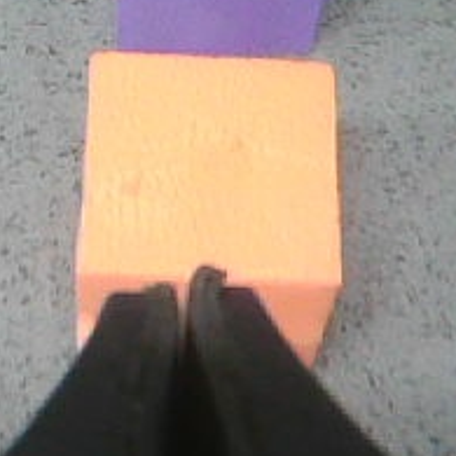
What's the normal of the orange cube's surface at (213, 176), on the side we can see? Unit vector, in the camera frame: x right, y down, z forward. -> [0.07, -0.45, -0.89]
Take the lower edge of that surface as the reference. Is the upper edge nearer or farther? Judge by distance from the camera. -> Farther
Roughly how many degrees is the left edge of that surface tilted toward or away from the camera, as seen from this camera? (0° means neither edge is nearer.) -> Toward by 4°
